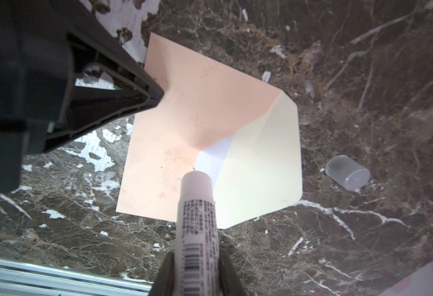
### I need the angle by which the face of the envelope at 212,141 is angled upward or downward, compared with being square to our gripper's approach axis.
0 deg.

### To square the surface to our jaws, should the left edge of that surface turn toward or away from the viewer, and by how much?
Turn it away from the viewer by 5 deg.

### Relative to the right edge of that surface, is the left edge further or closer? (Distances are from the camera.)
Closer.

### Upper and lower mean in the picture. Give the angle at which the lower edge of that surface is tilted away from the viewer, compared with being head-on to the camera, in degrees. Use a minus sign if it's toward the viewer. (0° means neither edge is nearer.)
25

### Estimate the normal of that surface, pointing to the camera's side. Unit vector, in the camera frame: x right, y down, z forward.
(0.21, 0.45, -0.87)

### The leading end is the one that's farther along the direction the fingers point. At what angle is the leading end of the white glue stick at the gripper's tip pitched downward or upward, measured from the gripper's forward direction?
Upward by 16 deg.

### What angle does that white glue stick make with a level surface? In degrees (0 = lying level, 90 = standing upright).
73 deg.

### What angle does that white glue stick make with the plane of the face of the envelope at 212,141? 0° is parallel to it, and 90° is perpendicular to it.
73 deg.

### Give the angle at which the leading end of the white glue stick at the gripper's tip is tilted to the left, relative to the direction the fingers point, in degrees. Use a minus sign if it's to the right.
0

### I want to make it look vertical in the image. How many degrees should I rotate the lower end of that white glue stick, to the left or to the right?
Turn it to the left by 1 deg.

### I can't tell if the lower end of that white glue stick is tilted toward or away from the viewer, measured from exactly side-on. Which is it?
Toward the viewer.

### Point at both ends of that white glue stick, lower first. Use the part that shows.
197,295 and 195,171

